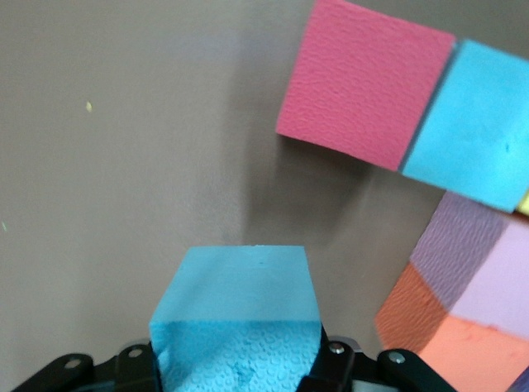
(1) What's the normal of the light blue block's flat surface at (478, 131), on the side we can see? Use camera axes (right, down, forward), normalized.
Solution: x=-0.07, y=0.33, z=-0.94
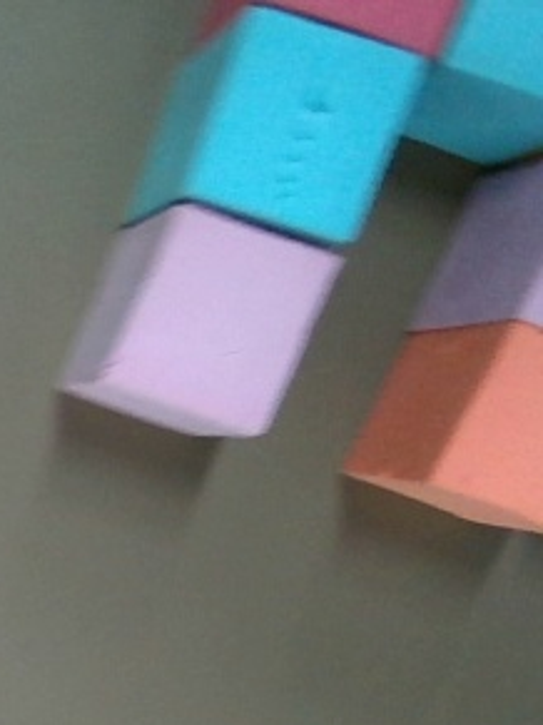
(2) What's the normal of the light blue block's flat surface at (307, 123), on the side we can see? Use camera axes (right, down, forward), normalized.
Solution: x=0.43, y=-0.02, z=-0.90
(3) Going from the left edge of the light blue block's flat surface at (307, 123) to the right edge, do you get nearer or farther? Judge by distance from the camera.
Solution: farther
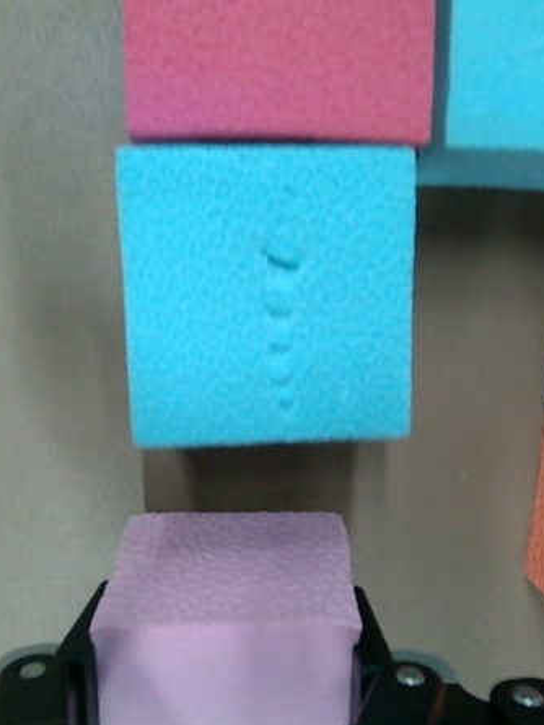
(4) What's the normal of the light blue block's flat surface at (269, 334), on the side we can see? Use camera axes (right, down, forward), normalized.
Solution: x=0.09, y=0.13, z=-0.99
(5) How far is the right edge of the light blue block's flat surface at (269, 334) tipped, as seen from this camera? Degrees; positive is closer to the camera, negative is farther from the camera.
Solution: -5
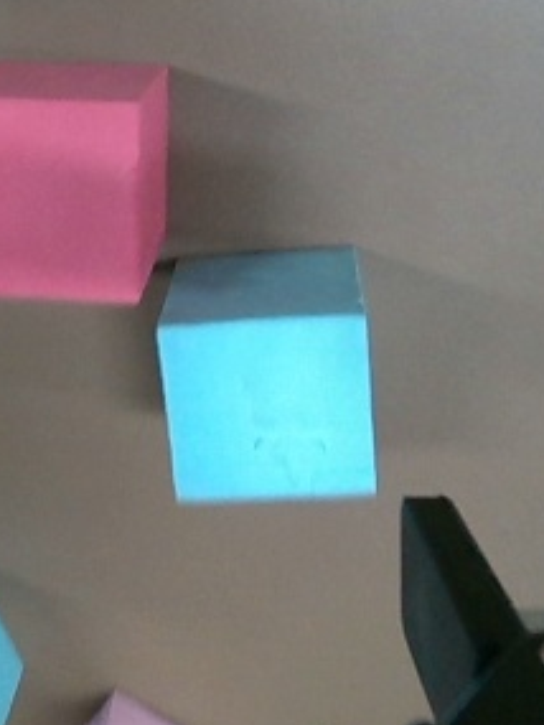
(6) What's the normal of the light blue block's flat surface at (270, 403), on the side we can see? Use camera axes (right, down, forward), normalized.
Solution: x=-0.05, y=0.45, z=-0.89
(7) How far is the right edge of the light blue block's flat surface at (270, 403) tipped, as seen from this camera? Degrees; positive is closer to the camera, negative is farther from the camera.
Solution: 3
